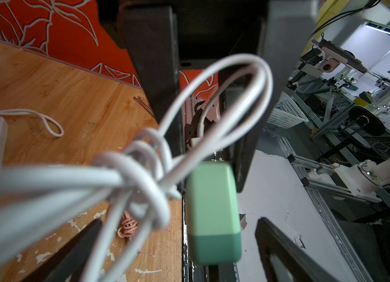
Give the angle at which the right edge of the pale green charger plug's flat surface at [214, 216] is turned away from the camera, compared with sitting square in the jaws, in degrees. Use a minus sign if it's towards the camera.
-3

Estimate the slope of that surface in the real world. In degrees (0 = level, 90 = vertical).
37 deg

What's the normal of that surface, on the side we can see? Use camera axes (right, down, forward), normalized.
(0.05, -0.23, -0.97)

